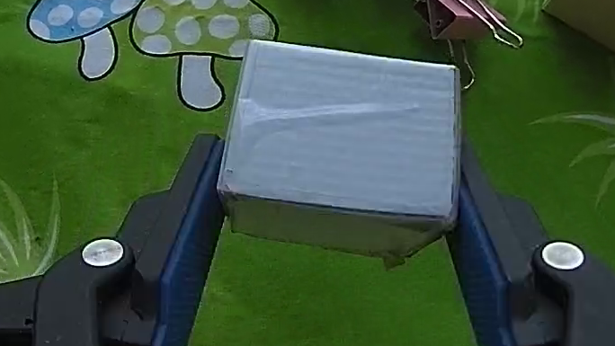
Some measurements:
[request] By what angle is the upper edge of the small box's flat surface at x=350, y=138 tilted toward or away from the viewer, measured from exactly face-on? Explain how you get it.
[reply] Normal (right, down, forward): x=0.01, y=-0.28, z=-0.96
Result: 20° away
